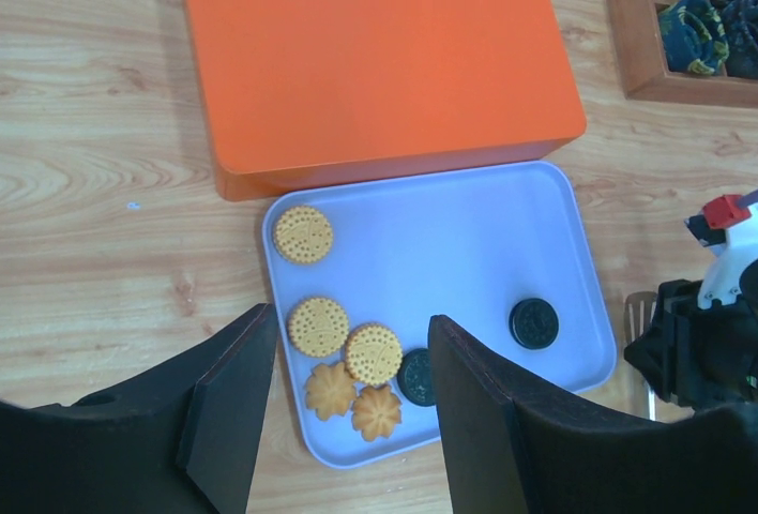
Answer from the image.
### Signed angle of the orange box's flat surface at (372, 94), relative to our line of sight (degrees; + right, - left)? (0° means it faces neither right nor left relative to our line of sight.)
21

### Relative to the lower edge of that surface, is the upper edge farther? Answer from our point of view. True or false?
true

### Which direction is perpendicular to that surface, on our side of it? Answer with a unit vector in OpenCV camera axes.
x=0.33, y=-0.18, z=-0.93

